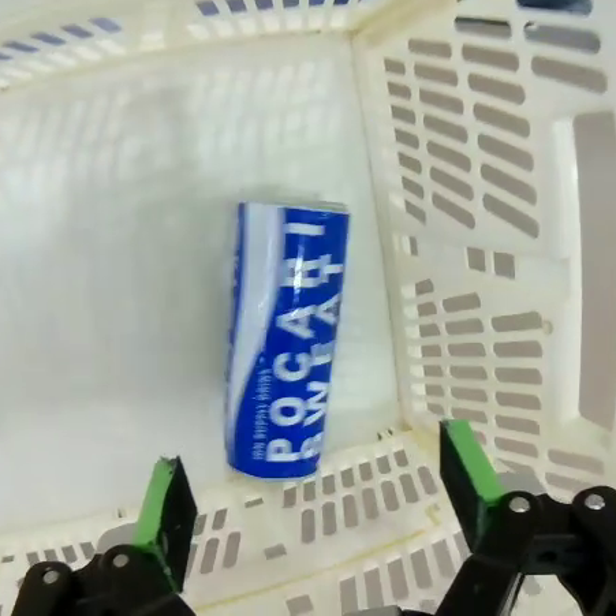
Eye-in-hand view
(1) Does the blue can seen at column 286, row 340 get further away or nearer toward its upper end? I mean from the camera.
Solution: nearer
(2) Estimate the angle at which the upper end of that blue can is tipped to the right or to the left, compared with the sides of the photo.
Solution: 6 degrees right
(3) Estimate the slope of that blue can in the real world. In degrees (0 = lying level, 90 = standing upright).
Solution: 4 degrees
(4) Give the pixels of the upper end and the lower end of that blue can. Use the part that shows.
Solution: column 300, row 202 and column 271, row 478
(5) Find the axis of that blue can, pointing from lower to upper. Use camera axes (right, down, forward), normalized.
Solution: [0.11, -0.95, -0.29]
